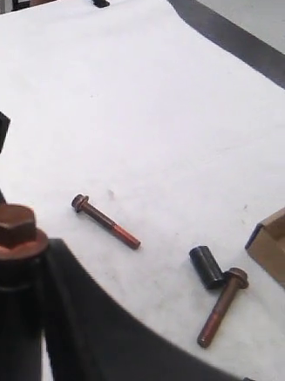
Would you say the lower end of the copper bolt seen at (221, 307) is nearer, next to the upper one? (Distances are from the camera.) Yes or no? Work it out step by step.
Ends: lower (201, 346); upper (241, 269)
Axis, upper to lower (right, down, forward): x=-0.48, y=0.68, z=-0.55
Result: Yes
